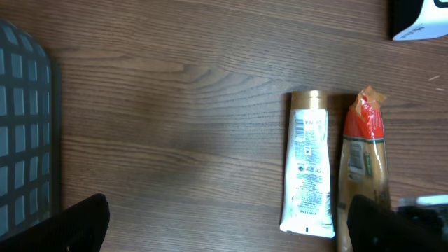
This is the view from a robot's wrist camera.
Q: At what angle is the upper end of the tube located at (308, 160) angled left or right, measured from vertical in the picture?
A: Right by 1°
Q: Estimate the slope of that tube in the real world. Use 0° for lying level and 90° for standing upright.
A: 0°
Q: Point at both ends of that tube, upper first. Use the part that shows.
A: (309, 90) and (306, 234)
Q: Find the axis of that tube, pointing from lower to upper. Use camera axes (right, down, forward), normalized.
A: x=-0.01, y=-1.00, z=-0.07
